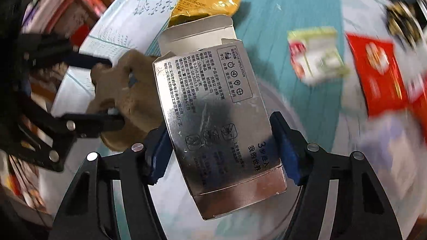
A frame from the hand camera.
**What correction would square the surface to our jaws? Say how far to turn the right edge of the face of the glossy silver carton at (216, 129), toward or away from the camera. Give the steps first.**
Normal (right, down, forward): [0.03, 0.09, -1.00]
Line between the fingertips: [1.00, 0.01, -0.06]
Result: turn it toward the camera by 6°

